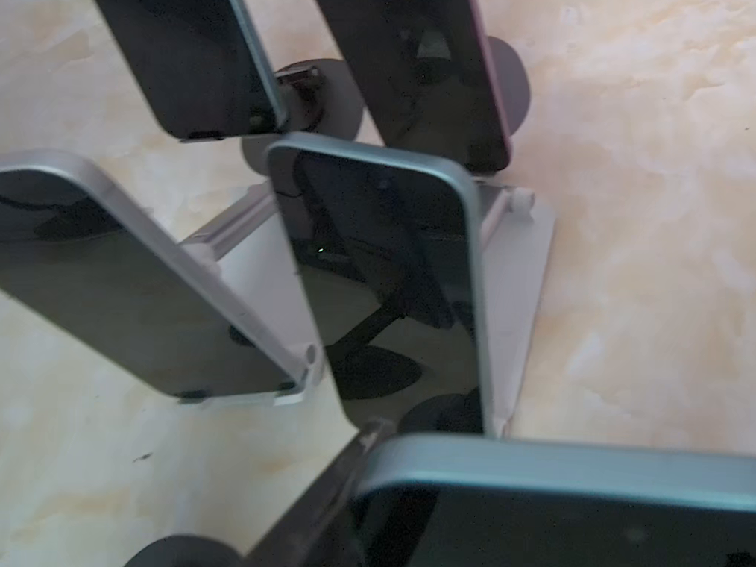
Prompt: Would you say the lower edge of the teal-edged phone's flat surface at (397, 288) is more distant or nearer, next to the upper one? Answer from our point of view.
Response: more distant

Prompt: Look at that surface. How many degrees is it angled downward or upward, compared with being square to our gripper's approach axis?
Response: 5° down

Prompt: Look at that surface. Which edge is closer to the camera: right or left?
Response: right

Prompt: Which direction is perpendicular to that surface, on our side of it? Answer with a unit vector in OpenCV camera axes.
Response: (-0.50, 0.66, -0.57)

